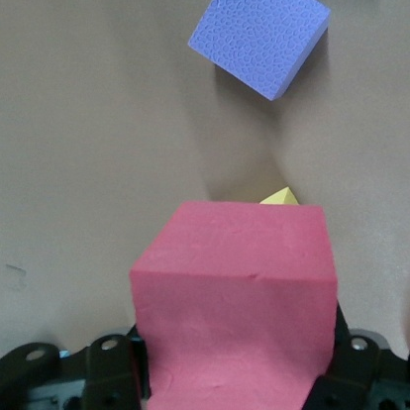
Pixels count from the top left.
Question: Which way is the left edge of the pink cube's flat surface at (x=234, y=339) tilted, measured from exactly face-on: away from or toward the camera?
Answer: Away.

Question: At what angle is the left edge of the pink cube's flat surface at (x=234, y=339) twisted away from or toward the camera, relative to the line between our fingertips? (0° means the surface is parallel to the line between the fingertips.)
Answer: 5° away.

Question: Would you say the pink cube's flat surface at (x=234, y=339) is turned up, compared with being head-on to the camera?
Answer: No.

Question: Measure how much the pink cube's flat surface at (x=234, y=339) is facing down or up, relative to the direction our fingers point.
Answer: 10° down.

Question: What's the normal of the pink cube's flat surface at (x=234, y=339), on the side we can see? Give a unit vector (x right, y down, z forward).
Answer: (-0.24, 0.33, -0.91)

